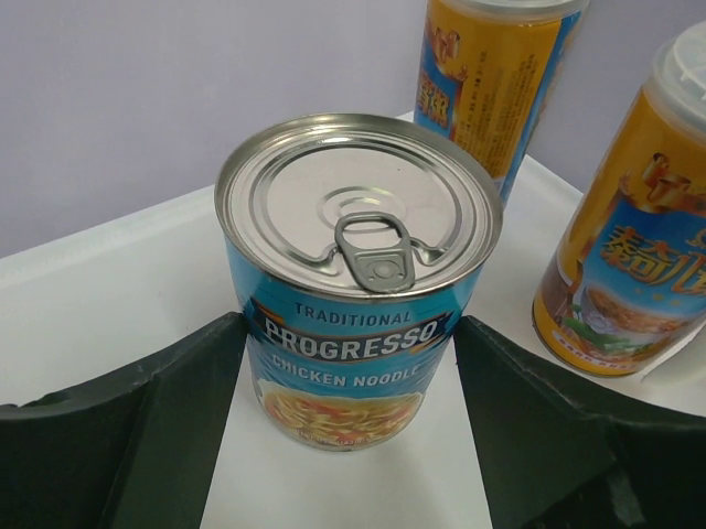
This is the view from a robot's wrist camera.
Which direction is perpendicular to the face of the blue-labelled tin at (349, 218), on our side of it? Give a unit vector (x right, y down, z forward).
x=0.08, y=-0.66, z=-0.75
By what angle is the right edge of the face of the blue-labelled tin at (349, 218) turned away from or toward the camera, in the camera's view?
Away from the camera by 7 deg.
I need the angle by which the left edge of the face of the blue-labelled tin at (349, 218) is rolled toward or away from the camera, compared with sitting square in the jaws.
Toward the camera by 5 deg.
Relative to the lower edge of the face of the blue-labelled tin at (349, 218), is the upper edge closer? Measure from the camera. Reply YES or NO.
NO
